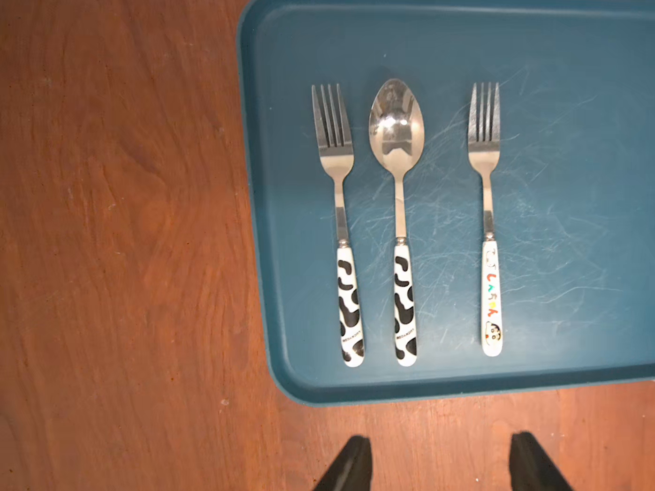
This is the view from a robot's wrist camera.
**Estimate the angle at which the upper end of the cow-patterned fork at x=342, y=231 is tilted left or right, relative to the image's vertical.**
5 degrees left.

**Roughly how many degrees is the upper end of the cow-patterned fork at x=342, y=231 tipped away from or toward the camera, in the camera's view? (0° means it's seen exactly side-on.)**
4 degrees away from the camera.

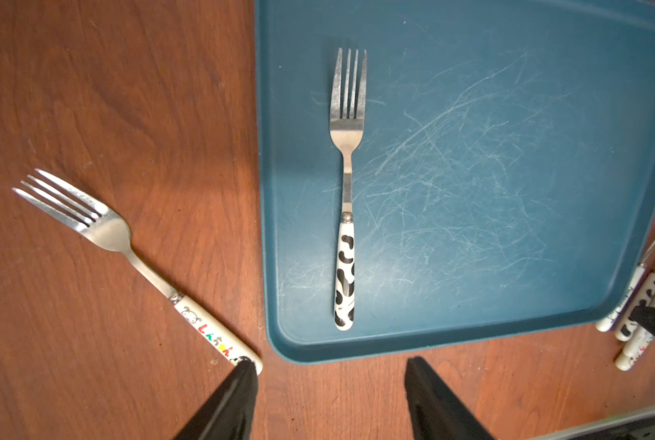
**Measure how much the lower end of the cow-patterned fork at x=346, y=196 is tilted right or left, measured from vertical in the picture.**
1 degree left.

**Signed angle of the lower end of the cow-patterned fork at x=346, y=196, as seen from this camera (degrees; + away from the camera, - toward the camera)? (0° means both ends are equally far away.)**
7

